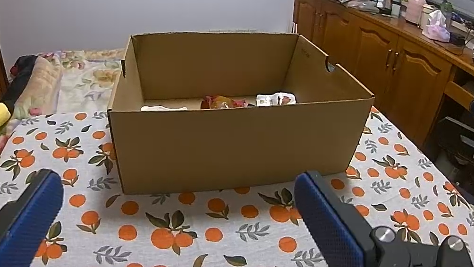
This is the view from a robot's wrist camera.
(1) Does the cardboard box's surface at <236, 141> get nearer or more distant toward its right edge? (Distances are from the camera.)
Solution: More distant
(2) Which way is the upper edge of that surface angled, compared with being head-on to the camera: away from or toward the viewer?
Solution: Toward
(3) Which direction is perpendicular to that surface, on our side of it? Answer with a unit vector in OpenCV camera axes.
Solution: (0.23, 0.64, -0.74)
